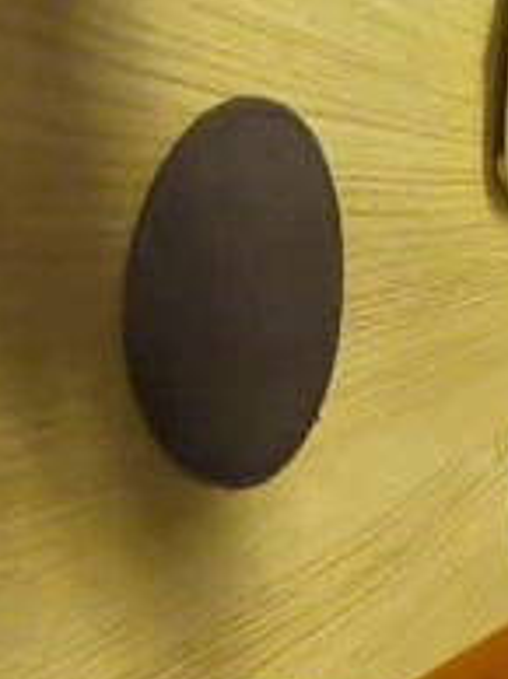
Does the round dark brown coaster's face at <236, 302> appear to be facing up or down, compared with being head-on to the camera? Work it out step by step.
Normal (right, down, forward): x=0.81, y=0.10, z=-0.57
Result: Down
